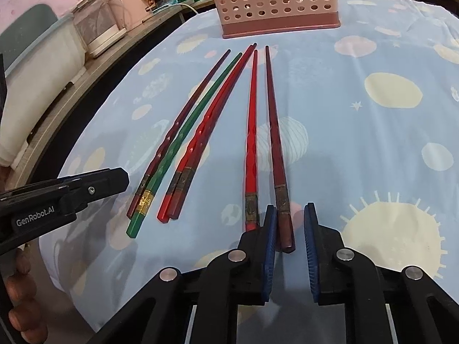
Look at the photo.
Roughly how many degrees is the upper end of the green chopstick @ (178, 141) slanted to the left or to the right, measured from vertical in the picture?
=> to the right by 31 degrees
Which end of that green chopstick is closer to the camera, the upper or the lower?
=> the lower end
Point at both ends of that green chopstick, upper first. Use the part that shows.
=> (241, 53) and (129, 237)
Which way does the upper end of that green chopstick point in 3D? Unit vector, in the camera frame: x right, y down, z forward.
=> [0.36, -0.83, 0.42]
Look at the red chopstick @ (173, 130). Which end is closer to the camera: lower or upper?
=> the lower end
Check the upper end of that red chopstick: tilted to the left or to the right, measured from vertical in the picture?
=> to the right
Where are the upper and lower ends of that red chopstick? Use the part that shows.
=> (230, 50) and (128, 218)
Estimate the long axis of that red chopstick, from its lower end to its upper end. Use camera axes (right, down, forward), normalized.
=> [0.32, -0.83, 0.45]
